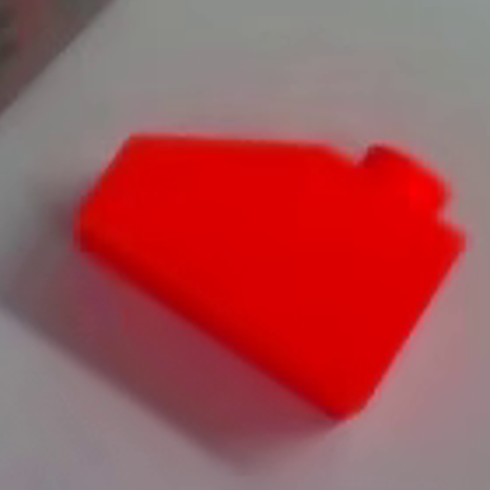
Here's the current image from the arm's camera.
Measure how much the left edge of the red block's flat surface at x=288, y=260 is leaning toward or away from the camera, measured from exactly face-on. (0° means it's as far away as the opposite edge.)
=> Toward by 6 degrees.
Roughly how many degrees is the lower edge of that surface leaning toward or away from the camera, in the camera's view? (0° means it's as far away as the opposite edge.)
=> Toward by 5 degrees.
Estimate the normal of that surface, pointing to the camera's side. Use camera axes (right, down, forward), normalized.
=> [0.08, -0.09, -0.99]
